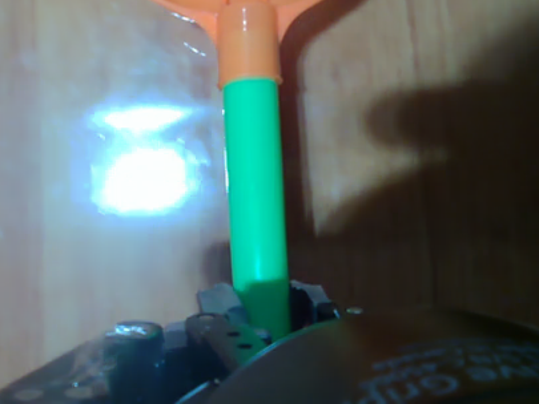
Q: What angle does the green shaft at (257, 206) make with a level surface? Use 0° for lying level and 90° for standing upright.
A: 10°
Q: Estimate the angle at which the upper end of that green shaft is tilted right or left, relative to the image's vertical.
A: 4° left
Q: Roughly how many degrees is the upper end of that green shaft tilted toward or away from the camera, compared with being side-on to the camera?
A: 4° away
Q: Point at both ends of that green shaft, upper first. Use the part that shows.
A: (248, 78) and (266, 338)
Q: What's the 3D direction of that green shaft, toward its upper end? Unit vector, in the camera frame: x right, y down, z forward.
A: [-0.06, -1.00, 0.08]
